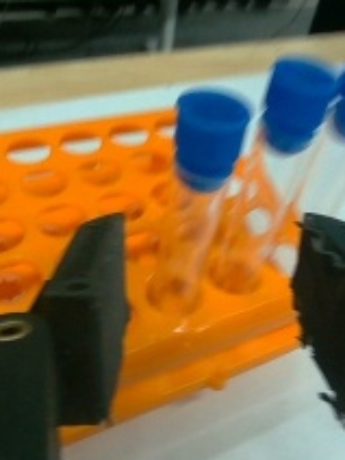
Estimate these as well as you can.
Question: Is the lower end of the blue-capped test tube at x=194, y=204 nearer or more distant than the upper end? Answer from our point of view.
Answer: more distant

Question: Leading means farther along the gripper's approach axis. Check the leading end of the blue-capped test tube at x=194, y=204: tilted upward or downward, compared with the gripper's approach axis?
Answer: downward

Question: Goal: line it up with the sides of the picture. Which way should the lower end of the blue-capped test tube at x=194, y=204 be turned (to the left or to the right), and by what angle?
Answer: turn it to the right by 13°

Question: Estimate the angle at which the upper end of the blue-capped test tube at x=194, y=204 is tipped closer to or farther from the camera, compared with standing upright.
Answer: closer to the camera by 5°

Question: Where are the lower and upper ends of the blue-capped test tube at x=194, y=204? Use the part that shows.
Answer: x=169, y=313 and x=220, y=91

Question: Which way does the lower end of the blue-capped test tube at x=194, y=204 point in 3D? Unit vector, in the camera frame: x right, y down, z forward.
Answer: (-0.13, 0.66, 0.74)

